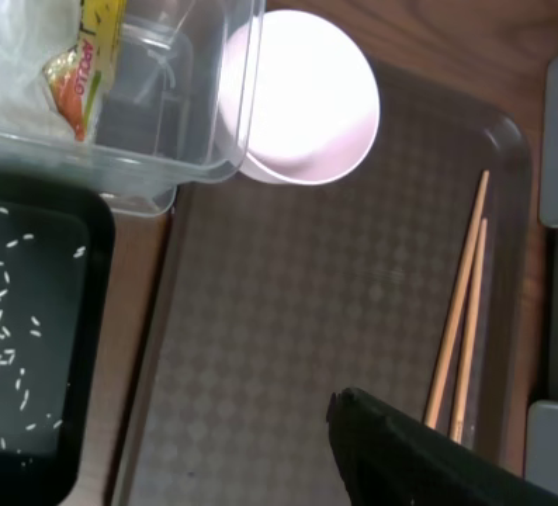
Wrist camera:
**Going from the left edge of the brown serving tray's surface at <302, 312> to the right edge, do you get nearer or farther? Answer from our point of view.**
Farther.

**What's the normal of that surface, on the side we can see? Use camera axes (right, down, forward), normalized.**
[0.50, -0.09, -0.86]

